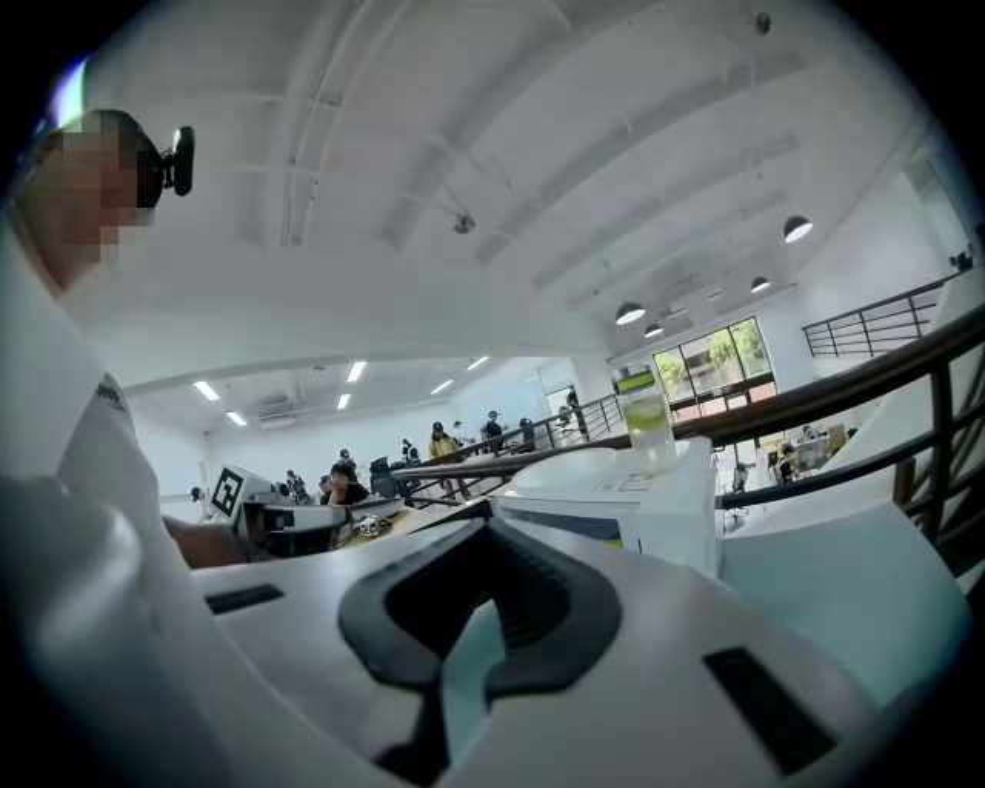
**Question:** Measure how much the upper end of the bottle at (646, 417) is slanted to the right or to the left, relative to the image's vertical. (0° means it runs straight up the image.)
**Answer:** Left by 19 deg

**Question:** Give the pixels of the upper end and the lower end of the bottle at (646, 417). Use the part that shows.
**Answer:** (627, 366) and (662, 471)

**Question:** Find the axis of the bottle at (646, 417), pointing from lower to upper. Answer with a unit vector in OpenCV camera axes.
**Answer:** [-0.35, -0.93, 0.11]

